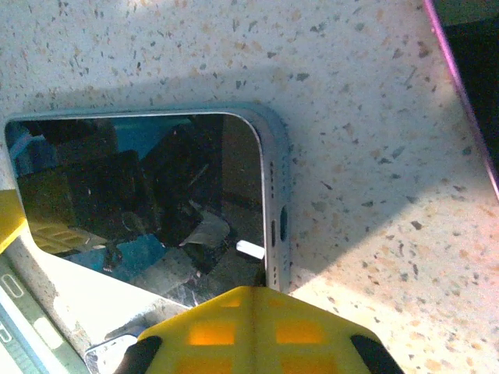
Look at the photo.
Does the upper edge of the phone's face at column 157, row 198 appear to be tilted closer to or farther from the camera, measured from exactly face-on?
closer
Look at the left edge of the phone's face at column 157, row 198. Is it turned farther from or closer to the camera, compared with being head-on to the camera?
farther
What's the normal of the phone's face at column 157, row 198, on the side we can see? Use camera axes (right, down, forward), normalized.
x=-0.49, y=0.23, z=-0.84
